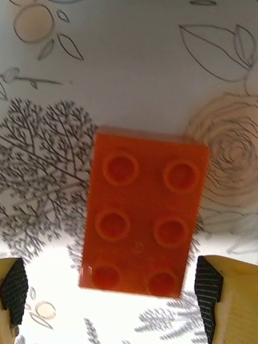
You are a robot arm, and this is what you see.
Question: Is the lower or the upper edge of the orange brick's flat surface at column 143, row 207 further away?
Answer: lower

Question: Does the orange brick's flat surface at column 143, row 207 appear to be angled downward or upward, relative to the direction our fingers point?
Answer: up

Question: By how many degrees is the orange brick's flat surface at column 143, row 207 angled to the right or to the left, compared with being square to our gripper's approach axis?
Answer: left by 2°

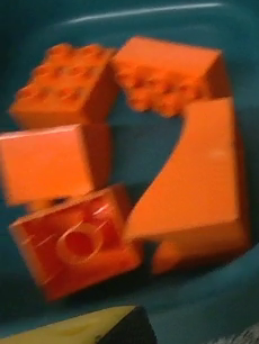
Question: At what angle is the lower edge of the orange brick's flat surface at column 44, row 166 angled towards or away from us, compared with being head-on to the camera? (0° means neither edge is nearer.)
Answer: away by 7°

